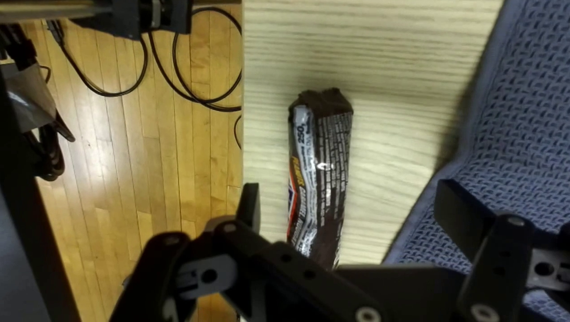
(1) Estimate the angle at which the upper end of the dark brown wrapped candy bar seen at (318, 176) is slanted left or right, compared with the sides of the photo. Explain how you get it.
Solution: Ends: upper (322, 88); lower (314, 268)
Result: 3° right.
